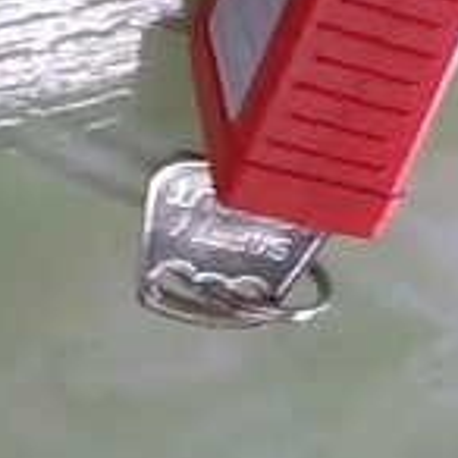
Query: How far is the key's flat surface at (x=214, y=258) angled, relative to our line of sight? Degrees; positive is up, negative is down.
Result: -36
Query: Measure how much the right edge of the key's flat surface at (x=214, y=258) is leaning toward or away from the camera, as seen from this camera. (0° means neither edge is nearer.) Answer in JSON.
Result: {"direction": "away", "degrees": 7}
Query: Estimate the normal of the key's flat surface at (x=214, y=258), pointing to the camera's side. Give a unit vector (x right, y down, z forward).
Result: [0.10, 0.57, -0.81]
